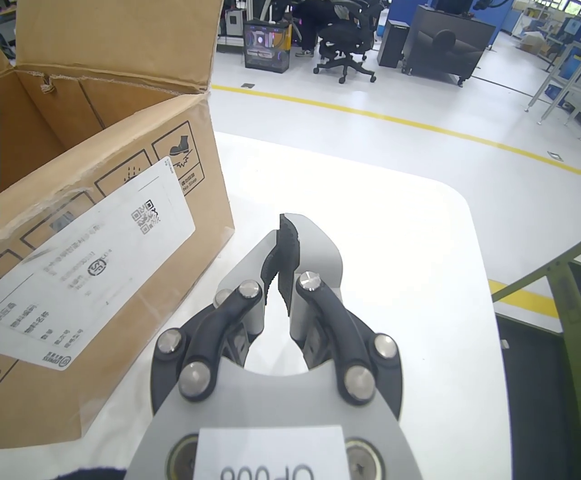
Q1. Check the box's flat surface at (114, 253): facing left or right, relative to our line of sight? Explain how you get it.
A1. Normal (right, down, forward): x=0.90, y=0.39, z=-0.20
Result: right

